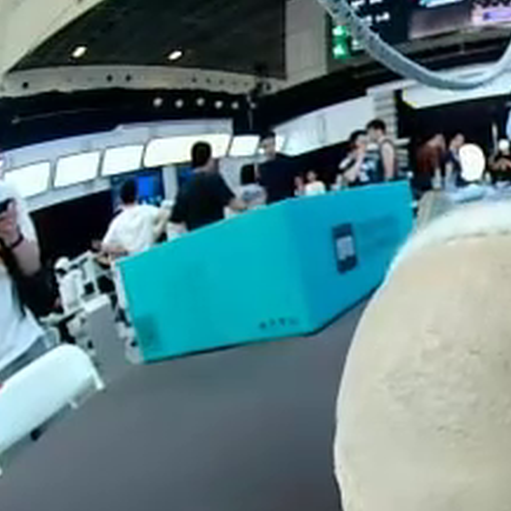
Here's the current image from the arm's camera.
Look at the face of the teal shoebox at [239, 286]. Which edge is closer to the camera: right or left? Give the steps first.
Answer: Normal (right, down, forward): [-0.57, 0.21, -0.79]
Result: Right
